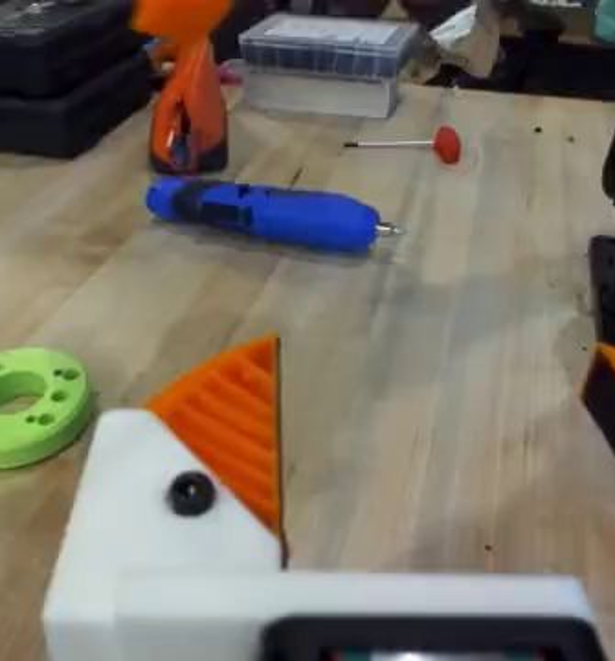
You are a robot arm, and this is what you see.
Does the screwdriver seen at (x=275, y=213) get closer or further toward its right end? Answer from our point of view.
closer

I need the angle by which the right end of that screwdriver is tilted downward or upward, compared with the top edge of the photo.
down by 9°

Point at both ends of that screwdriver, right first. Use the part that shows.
(x=402, y=234) and (x=146, y=193)

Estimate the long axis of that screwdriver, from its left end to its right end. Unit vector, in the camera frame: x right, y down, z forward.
x=0.94, y=0.20, z=-0.26

